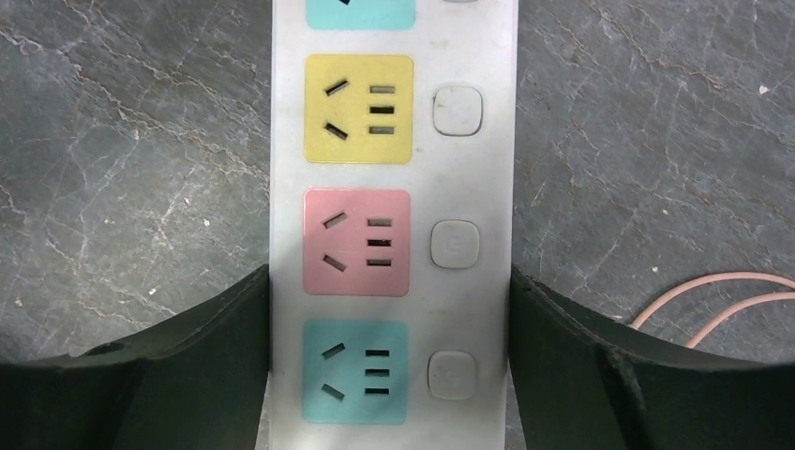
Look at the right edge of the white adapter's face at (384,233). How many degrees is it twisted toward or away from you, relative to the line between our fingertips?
away by 5°

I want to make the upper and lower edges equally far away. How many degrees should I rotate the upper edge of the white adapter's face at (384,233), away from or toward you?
turn it away from me by 4°

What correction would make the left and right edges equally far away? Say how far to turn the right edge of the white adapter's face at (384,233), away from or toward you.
turn it toward me by 3°

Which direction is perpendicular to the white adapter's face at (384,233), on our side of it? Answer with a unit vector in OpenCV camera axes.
x=0.09, y=0.05, z=-0.99

